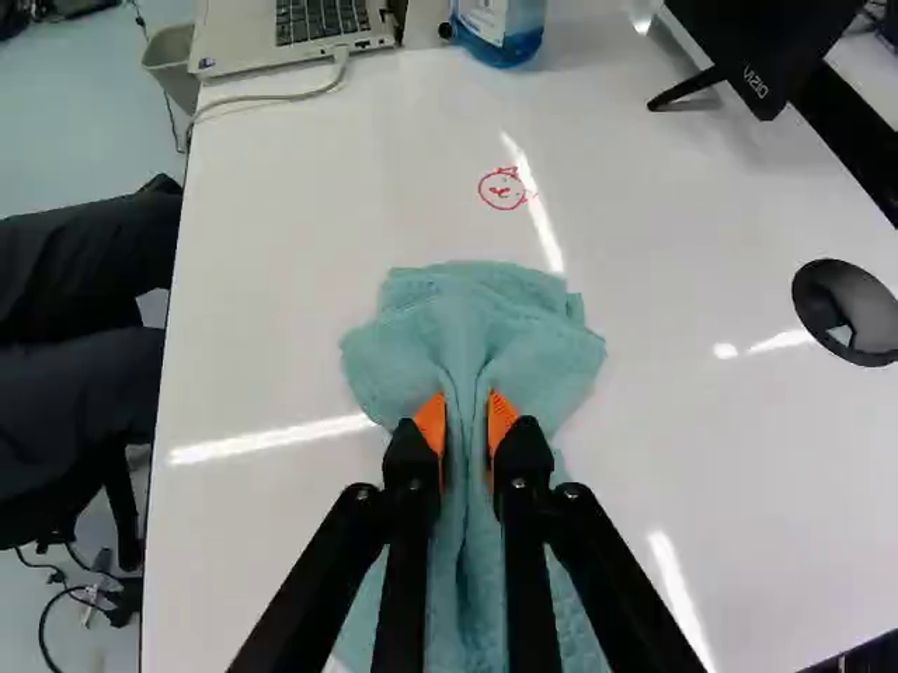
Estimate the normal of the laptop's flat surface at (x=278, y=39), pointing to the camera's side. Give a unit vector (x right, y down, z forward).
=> (-0.05, -0.38, -0.92)
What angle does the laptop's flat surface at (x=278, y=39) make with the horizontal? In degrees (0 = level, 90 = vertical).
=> 1°
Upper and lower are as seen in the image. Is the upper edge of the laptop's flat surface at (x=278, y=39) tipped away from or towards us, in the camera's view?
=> Away
